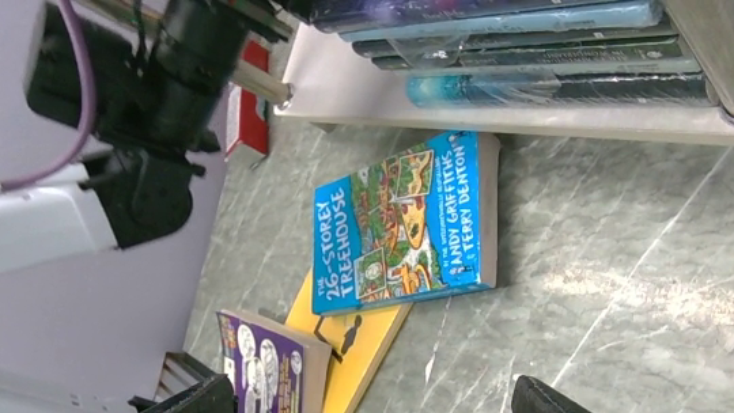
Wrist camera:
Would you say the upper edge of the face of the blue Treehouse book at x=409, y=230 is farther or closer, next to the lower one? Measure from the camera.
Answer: Farther
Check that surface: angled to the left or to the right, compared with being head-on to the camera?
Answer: To the left
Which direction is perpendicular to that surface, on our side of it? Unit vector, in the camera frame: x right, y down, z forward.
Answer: (-0.72, -0.27, -0.64)
